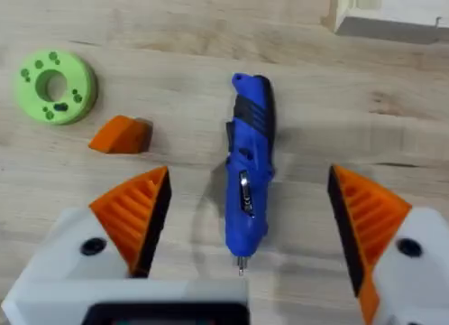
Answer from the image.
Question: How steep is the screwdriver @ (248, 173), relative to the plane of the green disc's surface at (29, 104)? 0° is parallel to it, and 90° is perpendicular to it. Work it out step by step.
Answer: Ends: upper (256, 74); lower (241, 274)
Axis, lower to upper (right, down, forward): x=0.07, y=-1.00, z=0.03
Other normal: x=-0.08, y=0.02, z=-1.00
Result: 3°

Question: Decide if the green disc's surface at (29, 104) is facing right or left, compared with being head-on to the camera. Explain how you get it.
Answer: Normal (right, down, forward): x=-0.08, y=0.02, z=-1.00
Result: left

